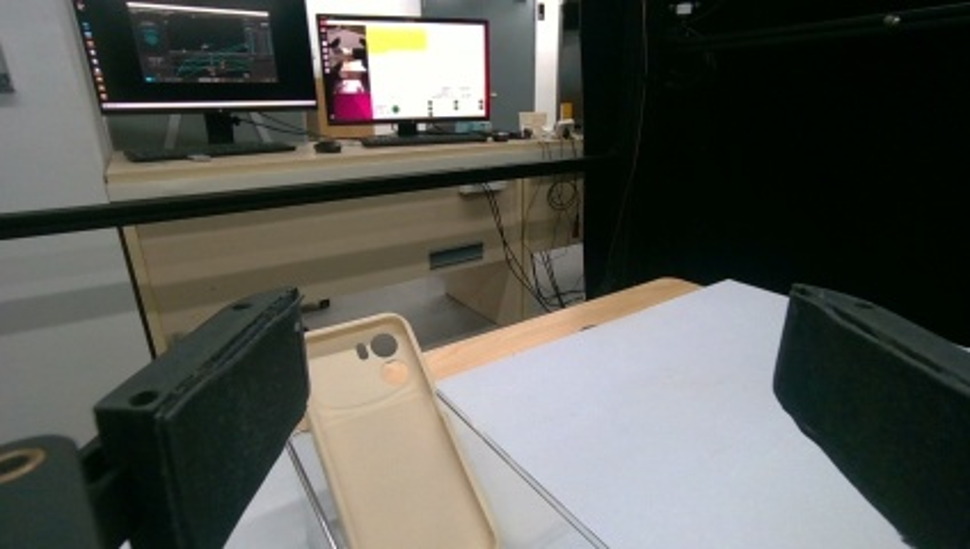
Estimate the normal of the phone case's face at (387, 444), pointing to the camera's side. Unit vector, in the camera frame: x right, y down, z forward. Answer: (0.31, -0.58, -0.75)
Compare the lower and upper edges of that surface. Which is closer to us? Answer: The lower edge.
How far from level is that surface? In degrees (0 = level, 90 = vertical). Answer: 38 degrees.
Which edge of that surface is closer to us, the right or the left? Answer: The left edge.
